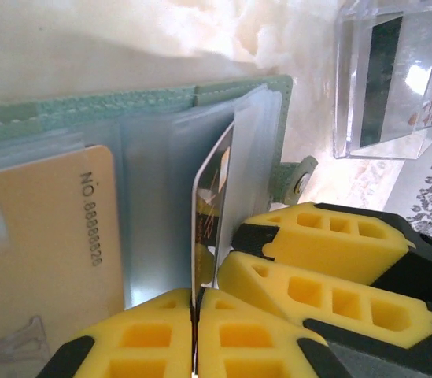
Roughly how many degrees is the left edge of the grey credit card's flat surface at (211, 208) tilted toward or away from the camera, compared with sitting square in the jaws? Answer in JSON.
{"direction": "toward", "degrees": 60}
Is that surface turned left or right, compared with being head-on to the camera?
Right.
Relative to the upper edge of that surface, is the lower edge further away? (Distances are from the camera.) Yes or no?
Yes.
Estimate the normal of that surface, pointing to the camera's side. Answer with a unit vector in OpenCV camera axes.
x=0.90, y=0.23, z=-0.38
